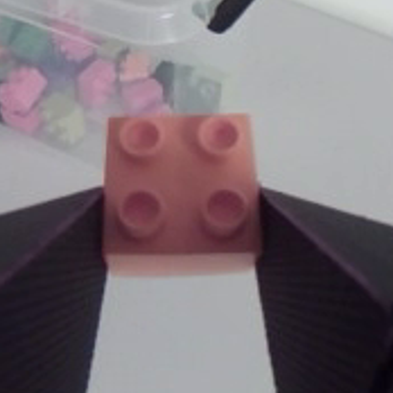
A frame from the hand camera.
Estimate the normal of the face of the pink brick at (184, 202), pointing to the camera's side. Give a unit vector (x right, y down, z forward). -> (0.00, -0.23, -0.97)
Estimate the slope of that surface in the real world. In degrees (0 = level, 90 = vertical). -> 26°
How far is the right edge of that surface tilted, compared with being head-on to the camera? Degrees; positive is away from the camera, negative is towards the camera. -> -1
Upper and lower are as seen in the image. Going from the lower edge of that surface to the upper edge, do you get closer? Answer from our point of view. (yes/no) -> no
